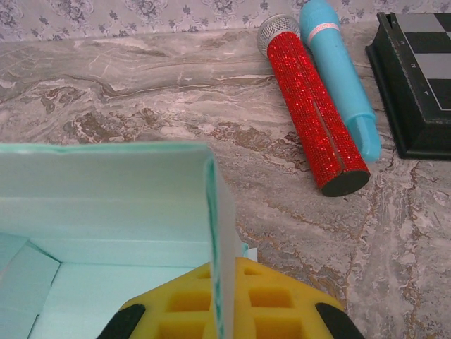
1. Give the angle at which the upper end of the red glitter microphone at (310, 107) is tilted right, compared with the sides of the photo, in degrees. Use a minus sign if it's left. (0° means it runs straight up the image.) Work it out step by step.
Ends: upper (270, 16); lower (347, 194)
Result: -23
